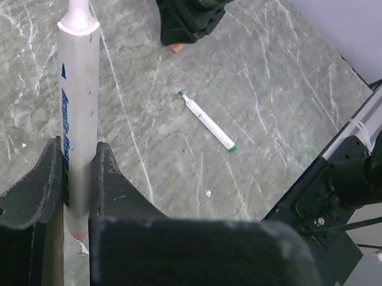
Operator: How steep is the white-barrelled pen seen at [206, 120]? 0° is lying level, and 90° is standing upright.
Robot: 1 degree
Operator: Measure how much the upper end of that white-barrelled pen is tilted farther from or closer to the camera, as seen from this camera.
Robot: closer by 6 degrees
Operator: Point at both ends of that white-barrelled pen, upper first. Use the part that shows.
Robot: [179, 92] and [235, 150]
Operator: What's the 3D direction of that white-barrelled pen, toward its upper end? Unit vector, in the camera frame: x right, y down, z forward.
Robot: (-0.67, -0.73, -0.12)
